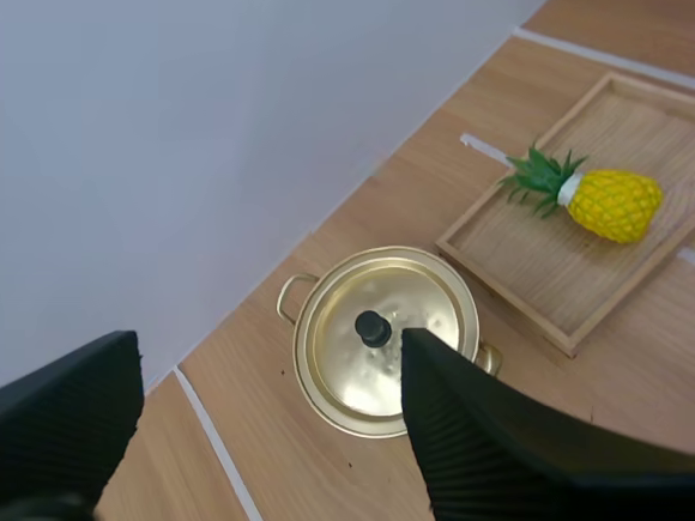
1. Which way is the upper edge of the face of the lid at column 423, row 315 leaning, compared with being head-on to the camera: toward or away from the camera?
Away from the camera
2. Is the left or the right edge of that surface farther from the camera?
The left edge
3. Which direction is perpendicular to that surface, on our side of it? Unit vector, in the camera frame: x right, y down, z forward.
x=-0.42, y=-0.42, z=-0.81
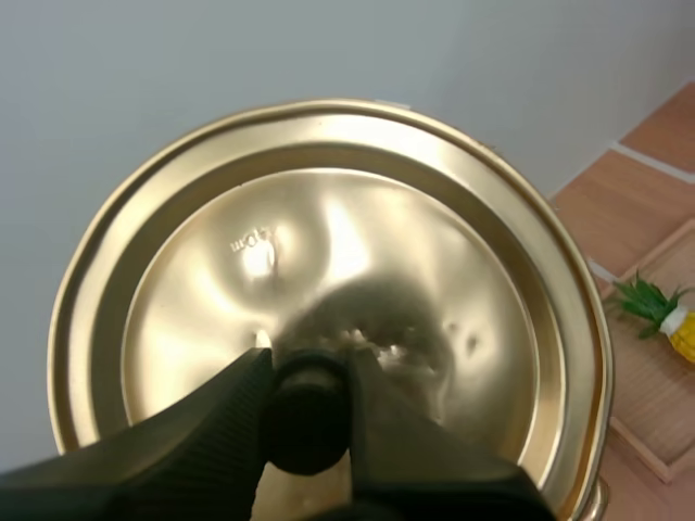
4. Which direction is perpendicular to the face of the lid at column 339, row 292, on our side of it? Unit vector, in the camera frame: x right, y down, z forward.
x=-0.08, y=0.04, z=-1.00
